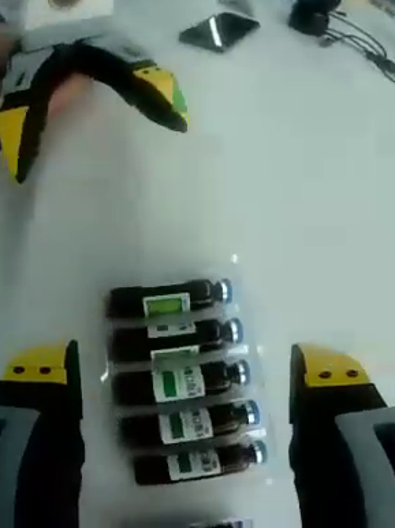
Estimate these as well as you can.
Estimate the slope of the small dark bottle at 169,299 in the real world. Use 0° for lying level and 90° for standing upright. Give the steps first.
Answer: Ends: left 106,306; right 231,290
Axis, right to left (right, down, forward): x=-0.97, y=0.13, z=-0.19
Up: x=0.12, y=-0.38, z=-0.92
Result: 0°.
